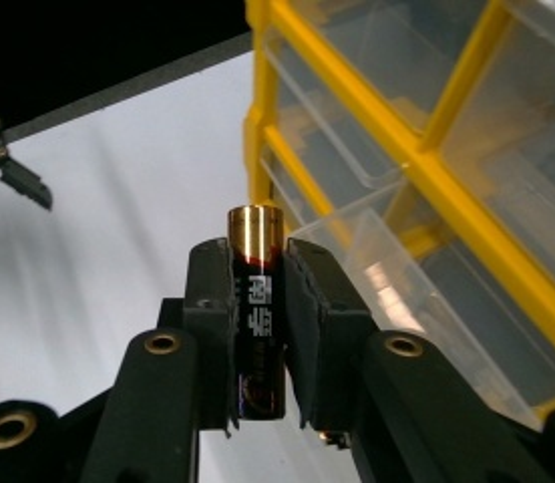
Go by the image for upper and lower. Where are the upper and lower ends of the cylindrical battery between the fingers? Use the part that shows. (257,205) and (263,419)
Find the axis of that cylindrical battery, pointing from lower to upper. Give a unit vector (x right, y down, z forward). x=-0.04, y=-0.95, z=0.31
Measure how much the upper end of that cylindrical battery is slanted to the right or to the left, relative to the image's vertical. left by 2 degrees
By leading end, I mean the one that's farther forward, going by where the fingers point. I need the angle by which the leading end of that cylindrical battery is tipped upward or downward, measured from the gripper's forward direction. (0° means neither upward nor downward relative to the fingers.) up by 54 degrees
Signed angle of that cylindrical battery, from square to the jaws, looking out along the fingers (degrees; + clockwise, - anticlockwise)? 0
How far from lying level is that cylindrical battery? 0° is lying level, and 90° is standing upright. 10 degrees
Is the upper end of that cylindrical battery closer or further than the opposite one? further
